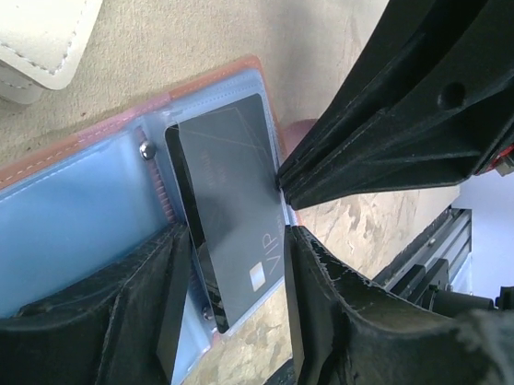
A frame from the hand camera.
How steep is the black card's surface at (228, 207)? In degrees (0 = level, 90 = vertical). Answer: 5 degrees
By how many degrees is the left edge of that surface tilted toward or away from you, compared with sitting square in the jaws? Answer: 48 degrees toward me
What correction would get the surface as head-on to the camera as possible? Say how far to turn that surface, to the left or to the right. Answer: turn it 45 degrees to the left
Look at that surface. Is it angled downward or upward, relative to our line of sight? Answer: downward
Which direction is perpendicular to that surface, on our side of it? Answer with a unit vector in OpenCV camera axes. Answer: [0.75, 0.10, -0.65]
